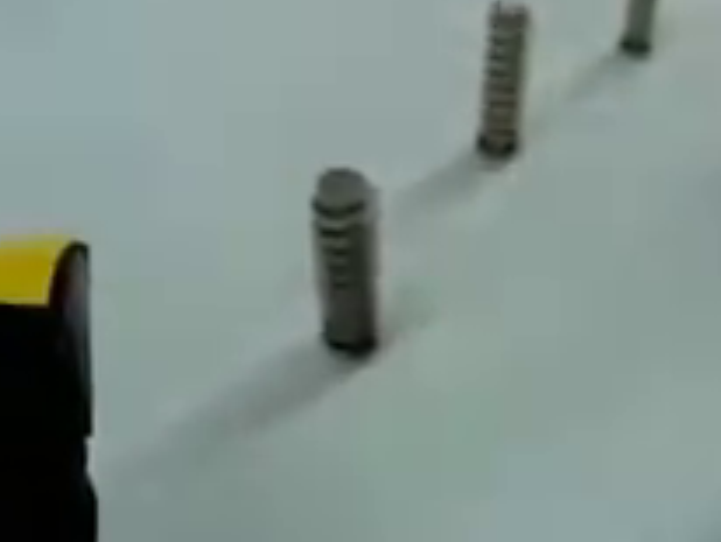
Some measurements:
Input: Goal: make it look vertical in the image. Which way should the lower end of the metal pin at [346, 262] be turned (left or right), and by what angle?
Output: Turn it 3 degrees left
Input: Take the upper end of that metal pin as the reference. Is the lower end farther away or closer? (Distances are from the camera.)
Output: Farther away
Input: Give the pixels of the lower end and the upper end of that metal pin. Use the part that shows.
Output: [352, 355] and [342, 169]
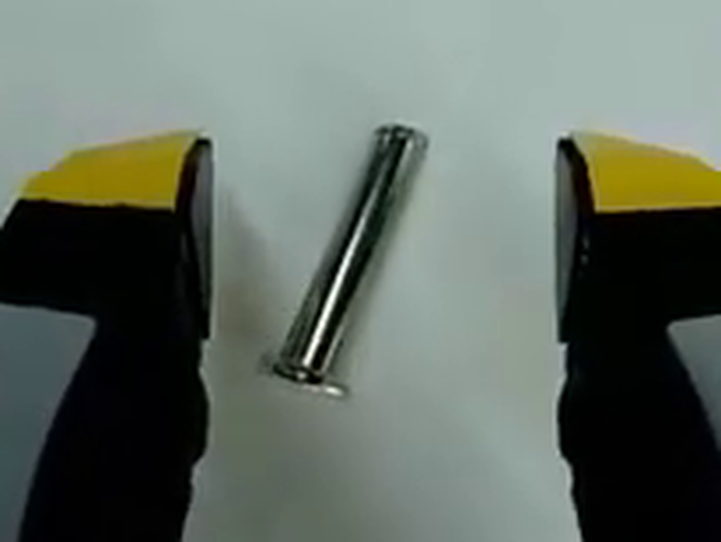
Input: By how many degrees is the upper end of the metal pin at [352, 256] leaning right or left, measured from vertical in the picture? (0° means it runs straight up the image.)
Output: 24 degrees right
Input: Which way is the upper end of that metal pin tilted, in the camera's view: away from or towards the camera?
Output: Away
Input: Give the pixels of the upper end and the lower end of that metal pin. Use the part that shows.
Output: [407, 127] and [292, 381]
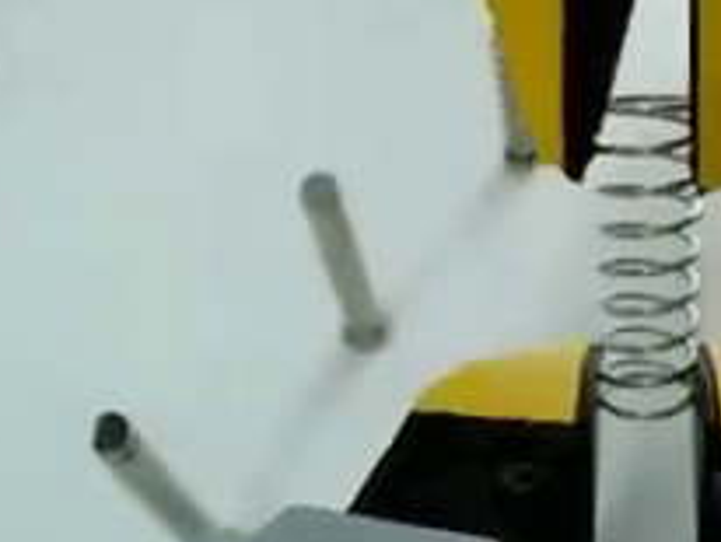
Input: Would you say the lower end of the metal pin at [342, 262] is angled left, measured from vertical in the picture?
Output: No
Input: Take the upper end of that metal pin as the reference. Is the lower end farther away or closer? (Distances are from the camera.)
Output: Farther away
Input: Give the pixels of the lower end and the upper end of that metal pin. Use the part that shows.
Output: [376, 349] and [313, 174]
